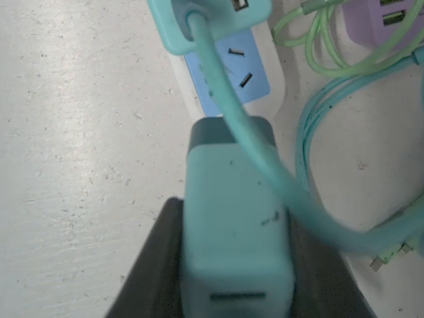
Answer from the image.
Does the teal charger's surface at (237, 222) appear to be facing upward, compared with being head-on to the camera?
Yes
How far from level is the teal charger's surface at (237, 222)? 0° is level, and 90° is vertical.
49 degrees
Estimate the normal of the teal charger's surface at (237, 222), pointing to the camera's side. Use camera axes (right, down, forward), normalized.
x=-0.04, y=-0.41, z=-0.91
